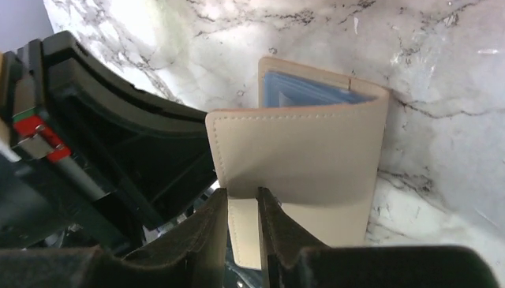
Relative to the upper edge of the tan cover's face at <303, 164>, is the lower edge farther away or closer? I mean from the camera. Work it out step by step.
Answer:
Normal (right, down, forward): [-0.01, 0.52, -0.85]
Result: farther away
